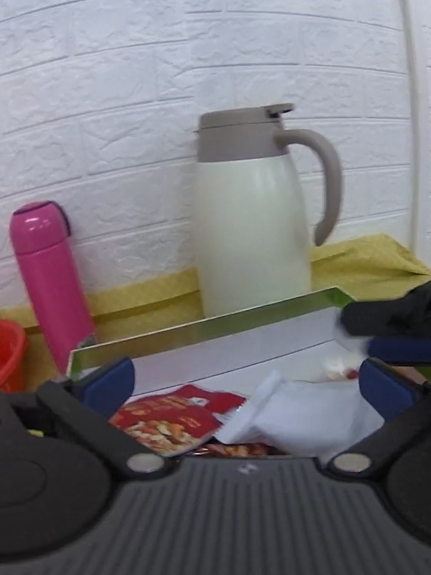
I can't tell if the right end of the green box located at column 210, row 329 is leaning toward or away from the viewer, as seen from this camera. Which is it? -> Away from the viewer
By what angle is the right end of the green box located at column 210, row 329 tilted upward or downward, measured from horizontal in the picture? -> Upward by 14°
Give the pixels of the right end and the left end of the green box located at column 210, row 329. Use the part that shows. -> column 352, row 292 and column 67, row 361
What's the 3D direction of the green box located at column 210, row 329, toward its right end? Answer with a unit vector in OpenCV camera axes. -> (0.96, -0.21, 0.17)
